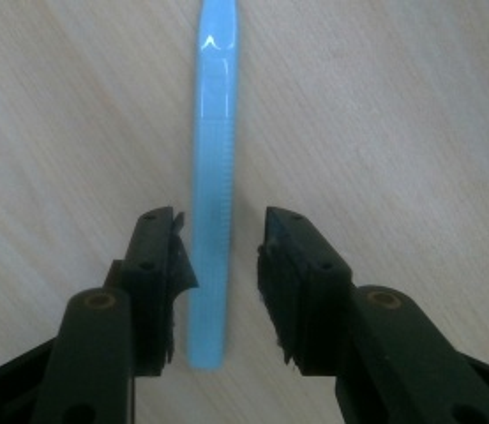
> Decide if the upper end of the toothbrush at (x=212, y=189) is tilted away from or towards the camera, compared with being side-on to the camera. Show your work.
Ends: upper (x=219, y=0); lower (x=205, y=368)
Axis, lower to upper (right, down, forward): x=0.05, y=-0.98, z=-0.20
Result: towards
